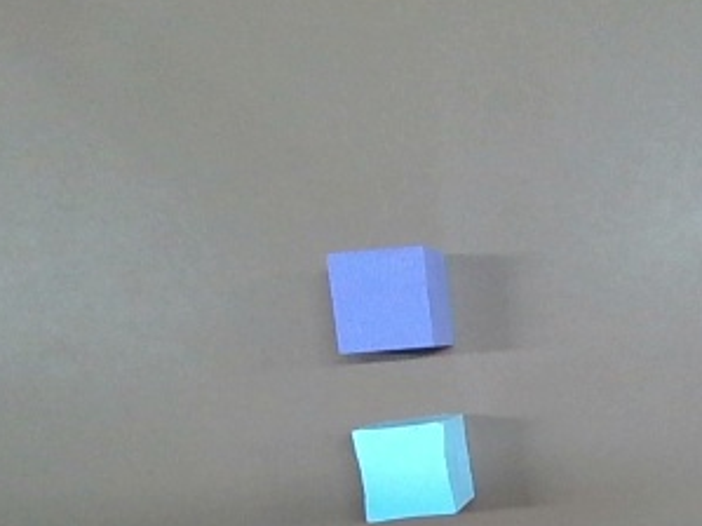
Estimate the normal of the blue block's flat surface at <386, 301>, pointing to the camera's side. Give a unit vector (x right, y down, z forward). (-0.31, -0.07, -0.95)
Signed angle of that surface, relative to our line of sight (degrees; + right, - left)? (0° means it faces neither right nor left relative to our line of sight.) -16
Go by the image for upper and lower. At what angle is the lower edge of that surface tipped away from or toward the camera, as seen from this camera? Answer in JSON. {"direction": "toward", "degrees": 2}
